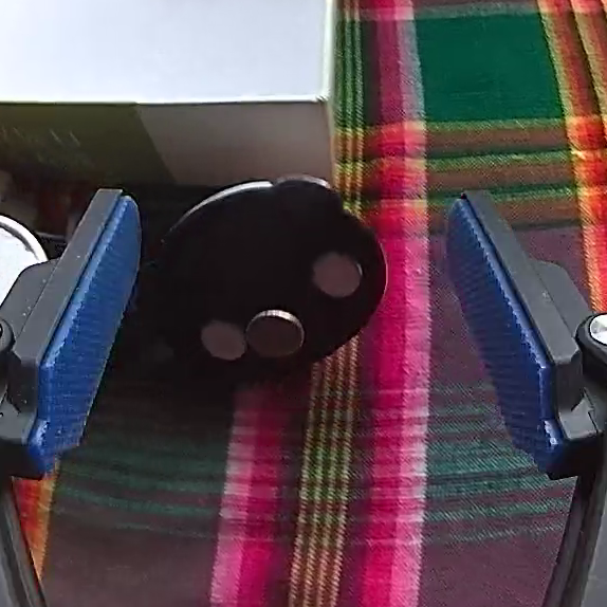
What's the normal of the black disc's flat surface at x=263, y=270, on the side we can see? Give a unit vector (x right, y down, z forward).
(0.02, 0.47, -0.88)

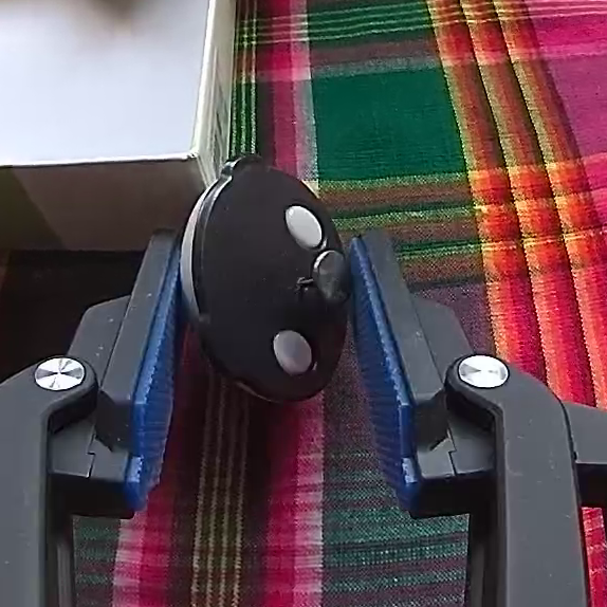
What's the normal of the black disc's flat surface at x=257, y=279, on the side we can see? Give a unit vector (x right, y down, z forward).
(0.62, -0.19, -0.76)

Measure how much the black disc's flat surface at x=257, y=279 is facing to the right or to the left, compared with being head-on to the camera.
36 deg right

